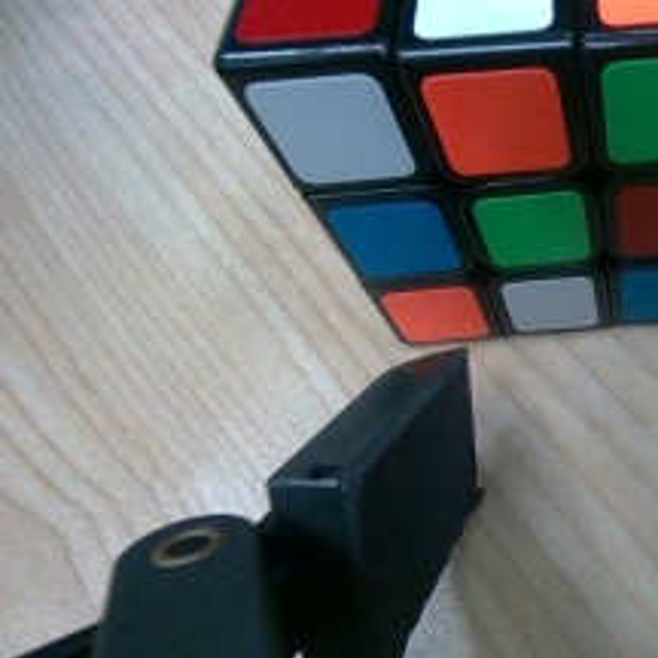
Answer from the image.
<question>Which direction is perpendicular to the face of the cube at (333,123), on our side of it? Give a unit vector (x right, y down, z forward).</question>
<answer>x=-0.18, y=0.83, z=-0.53</answer>
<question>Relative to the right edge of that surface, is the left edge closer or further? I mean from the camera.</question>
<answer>Further.</answer>
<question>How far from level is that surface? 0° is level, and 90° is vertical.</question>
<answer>87 degrees.</answer>
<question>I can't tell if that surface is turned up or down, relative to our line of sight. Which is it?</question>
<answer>Down.</answer>
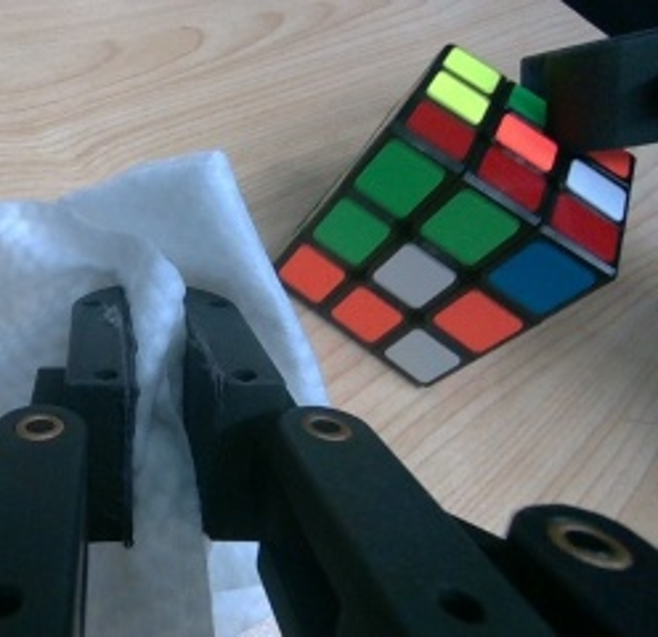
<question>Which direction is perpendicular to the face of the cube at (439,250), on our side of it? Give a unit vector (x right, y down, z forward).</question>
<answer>x=-0.33, y=0.59, z=-0.73</answer>
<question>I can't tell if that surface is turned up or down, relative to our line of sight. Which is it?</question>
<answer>Down.</answer>
